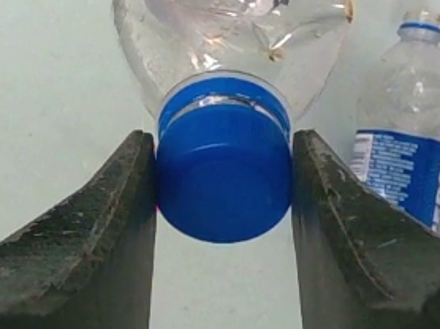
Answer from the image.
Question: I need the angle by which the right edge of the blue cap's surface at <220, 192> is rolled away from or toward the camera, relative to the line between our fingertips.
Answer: 1 deg away.

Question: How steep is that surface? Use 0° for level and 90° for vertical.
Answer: 41 deg.

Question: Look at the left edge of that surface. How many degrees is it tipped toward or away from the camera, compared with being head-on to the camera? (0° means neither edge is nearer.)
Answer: 1 deg toward.

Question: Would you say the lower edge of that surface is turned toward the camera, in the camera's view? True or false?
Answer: False.

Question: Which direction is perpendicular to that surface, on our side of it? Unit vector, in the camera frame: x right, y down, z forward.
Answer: [0.01, 0.58, -0.81]

